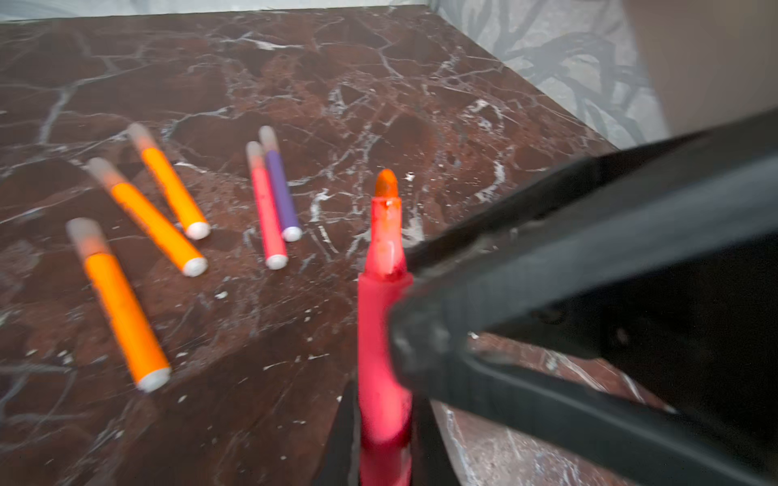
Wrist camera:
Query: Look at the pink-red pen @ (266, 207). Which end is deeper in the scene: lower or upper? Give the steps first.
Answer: Ends: upper (252, 141); lower (278, 269)
Axis, lower to upper (right, down, forward): [-0.37, -0.81, 0.45]
Result: upper
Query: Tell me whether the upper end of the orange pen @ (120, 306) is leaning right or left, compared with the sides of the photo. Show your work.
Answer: Ends: upper (77, 218); lower (159, 387)
Result: left
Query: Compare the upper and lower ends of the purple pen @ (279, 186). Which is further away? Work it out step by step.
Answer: Ends: upper (264, 125); lower (293, 241)
Axis, lower to upper (right, down, forward): [-0.38, -0.81, 0.45]
Result: upper
